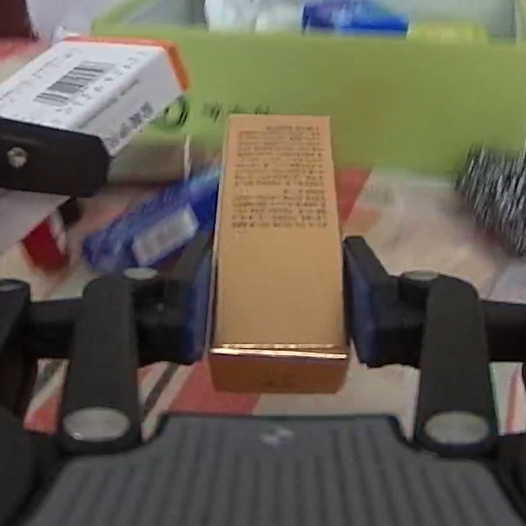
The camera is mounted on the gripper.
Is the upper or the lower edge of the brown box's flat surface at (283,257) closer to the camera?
The lower edge
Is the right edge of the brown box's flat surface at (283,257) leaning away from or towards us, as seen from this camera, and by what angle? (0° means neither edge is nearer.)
0 degrees
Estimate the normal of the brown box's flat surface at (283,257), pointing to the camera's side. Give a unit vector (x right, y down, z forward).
[-0.03, -0.55, -0.84]
